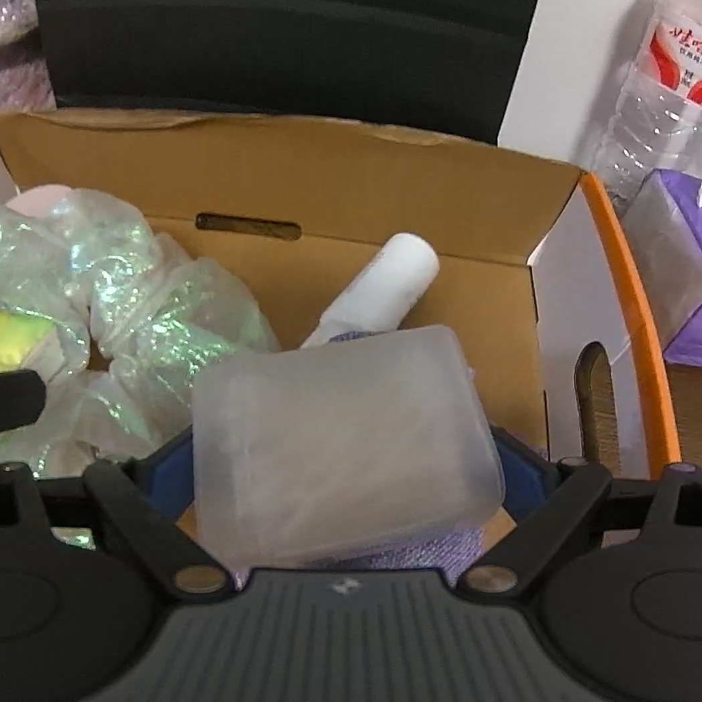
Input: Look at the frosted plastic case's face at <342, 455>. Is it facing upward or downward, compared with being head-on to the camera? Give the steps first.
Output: Normal (right, down, forward): [0.04, -0.68, -0.74]
Result: Up.
